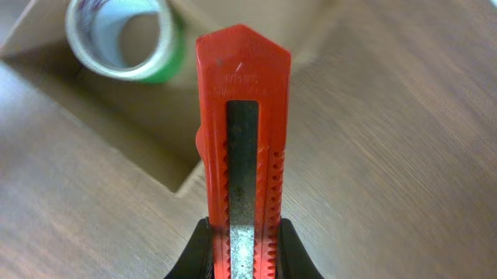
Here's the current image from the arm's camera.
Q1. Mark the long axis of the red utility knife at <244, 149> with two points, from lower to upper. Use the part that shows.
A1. <241, 278> and <246, 25>

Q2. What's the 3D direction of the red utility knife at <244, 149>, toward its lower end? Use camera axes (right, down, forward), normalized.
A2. (-0.02, 0.93, 0.37)

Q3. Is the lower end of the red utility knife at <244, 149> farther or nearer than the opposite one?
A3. Farther

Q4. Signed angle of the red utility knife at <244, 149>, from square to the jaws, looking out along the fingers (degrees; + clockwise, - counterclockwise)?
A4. 1

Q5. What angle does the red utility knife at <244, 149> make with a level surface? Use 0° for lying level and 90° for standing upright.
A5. 15°

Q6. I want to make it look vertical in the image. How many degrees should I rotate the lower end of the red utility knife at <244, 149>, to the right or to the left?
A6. Turn it right by 1°

